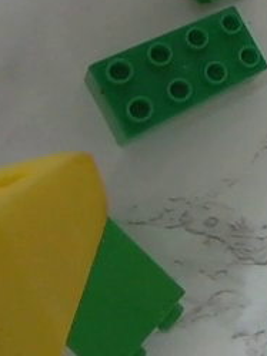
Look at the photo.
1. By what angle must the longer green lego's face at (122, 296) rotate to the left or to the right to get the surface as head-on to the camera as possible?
Turn it 8 degrees left
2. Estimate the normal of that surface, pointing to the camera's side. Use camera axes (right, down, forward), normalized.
[0.15, -0.11, -0.98]
